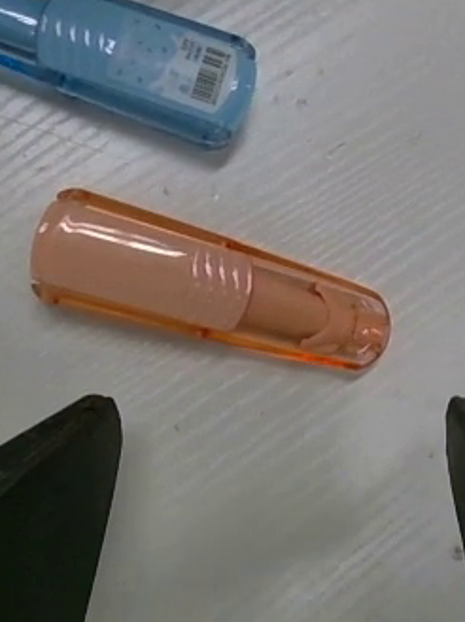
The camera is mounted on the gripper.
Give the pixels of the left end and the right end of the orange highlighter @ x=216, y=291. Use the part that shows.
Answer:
x=33, y=242 and x=388, y=337
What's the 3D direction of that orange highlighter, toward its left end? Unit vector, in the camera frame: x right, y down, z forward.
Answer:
(-0.96, -0.25, -0.12)
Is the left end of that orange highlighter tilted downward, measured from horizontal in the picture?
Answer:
no
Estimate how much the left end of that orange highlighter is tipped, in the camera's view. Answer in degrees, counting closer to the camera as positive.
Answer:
6
